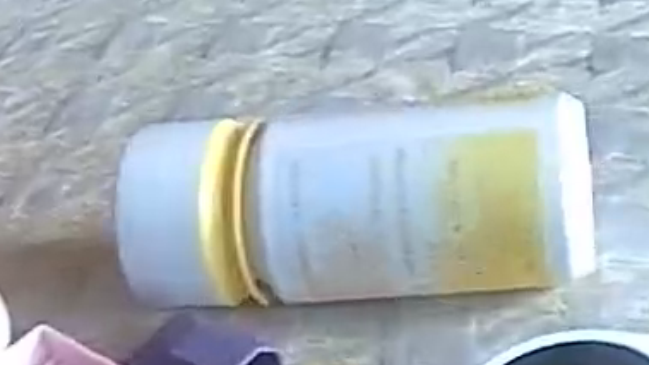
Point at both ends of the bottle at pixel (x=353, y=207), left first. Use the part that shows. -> (x=114, y=216) and (x=593, y=200)
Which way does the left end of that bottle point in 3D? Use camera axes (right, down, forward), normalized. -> [-0.97, 0.03, 0.23]
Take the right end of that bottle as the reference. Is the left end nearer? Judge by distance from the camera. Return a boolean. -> false
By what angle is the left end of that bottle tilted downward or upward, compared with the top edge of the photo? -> 2 degrees downward
